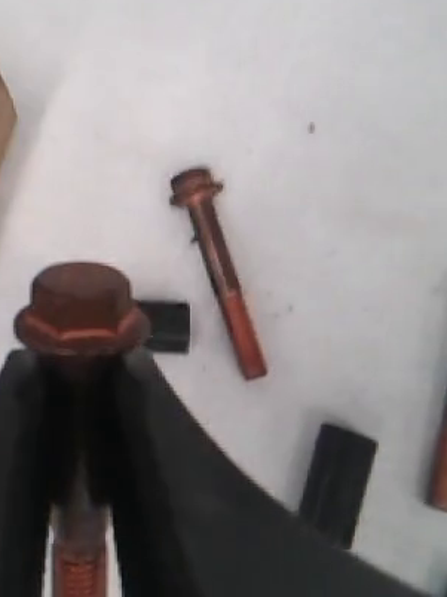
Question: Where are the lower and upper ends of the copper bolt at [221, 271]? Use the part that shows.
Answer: [256, 378] and [187, 170]

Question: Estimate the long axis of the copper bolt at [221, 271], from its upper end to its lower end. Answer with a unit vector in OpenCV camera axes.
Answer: [0.30, 0.95, -0.09]

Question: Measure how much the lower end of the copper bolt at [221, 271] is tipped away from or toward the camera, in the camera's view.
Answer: 7 degrees toward the camera

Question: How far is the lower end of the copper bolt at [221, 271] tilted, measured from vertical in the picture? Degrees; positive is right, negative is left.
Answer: 18

